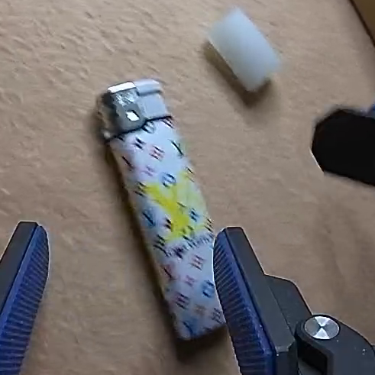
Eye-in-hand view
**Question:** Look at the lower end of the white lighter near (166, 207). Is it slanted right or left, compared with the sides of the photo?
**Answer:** Right.

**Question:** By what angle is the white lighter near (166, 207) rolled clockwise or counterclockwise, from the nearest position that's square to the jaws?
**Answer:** 20° counterclockwise.

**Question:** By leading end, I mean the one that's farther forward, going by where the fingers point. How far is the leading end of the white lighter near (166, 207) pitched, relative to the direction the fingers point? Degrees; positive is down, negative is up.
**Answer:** -57

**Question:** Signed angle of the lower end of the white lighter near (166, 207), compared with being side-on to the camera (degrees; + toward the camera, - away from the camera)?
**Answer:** 4

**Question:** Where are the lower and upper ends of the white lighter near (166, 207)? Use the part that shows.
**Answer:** (207, 333) and (126, 81)

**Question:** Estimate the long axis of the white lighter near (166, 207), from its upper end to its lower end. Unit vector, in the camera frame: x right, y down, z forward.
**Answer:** x=0.32, y=0.94, z=-0.10

